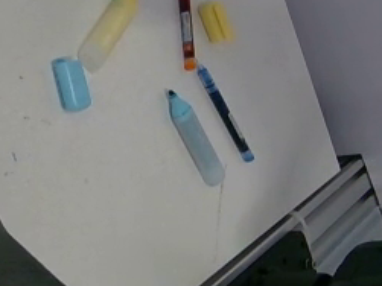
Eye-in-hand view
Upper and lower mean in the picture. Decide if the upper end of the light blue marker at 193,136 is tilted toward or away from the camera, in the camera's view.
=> toward
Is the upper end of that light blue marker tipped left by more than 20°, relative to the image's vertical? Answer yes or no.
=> yes
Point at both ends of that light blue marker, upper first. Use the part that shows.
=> 169,90 and 219,184
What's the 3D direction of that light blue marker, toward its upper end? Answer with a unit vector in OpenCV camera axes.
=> [-0.41, -0.82, -0.39]
